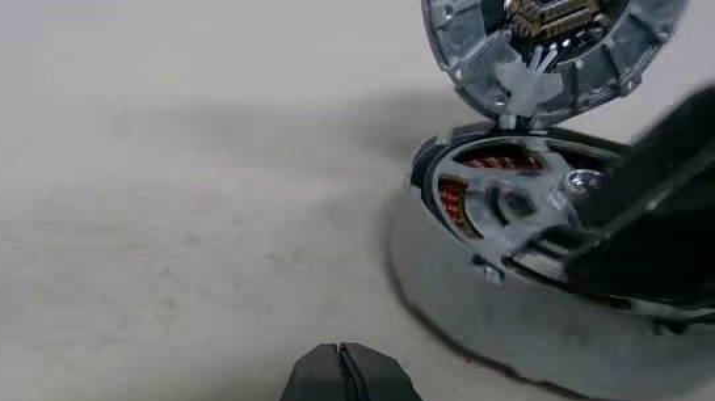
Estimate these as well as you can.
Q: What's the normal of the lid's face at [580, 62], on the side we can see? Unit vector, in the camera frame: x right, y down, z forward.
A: (-0.21, 0.35, -0.91)
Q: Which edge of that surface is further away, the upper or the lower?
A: lower
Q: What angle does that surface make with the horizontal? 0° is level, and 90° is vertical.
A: 82°
